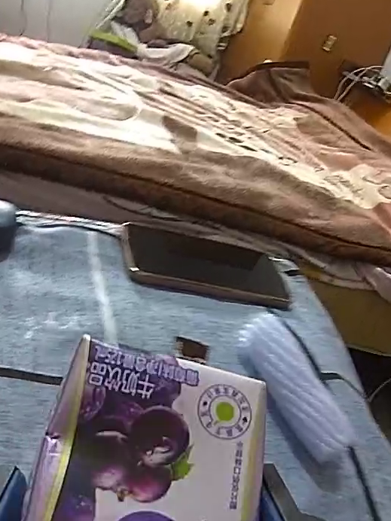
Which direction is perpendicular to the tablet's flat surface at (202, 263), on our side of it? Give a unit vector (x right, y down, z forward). [0.38, -0.77, -0.51]
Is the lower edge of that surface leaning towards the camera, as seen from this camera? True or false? true
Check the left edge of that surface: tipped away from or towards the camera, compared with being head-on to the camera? towards
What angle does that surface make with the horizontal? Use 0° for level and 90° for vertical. 3 degrees
